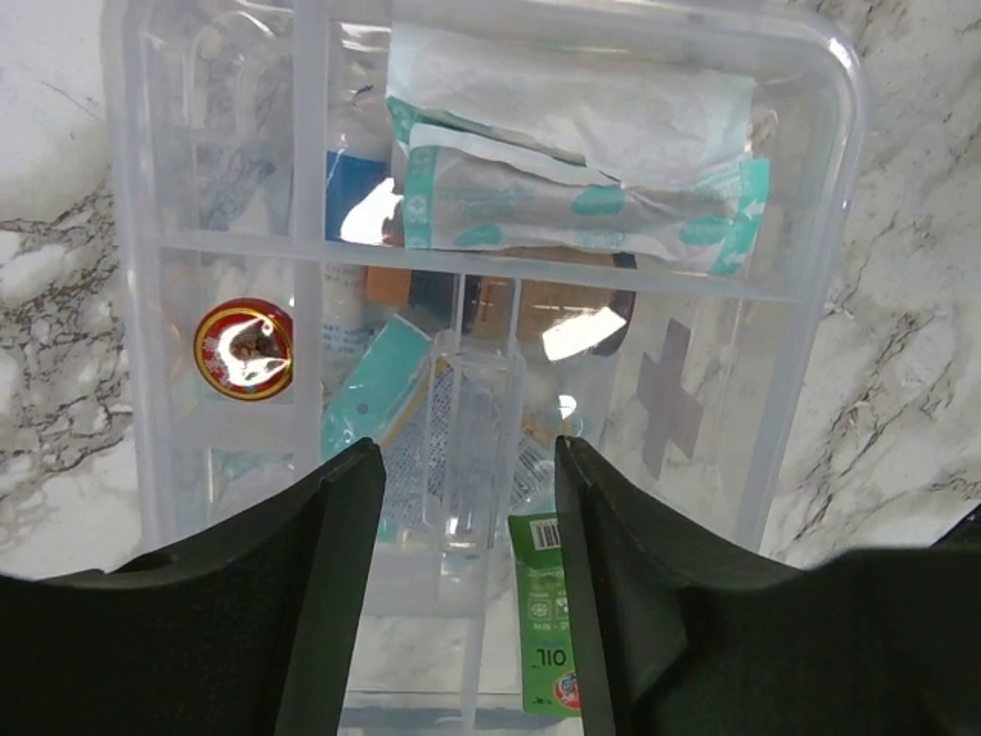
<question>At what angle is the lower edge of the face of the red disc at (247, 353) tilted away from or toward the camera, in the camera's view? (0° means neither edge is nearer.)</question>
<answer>Away by 18°</answer>
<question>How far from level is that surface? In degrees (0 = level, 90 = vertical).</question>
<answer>1°</answer>
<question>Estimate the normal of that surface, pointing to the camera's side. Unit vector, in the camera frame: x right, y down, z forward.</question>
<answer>[0.07, 0.31, -0.95]</answer>
